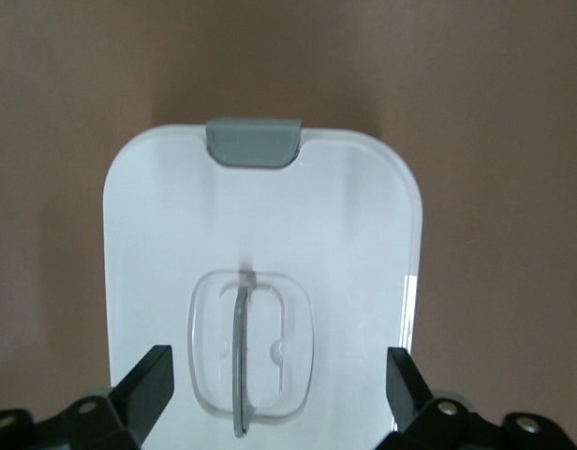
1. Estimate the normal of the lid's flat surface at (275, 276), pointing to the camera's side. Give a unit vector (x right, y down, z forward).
x=-0.16, y=0.19, z=-0.97
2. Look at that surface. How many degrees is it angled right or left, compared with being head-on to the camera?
12° left.
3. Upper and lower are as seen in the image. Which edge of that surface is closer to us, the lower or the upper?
Upper.
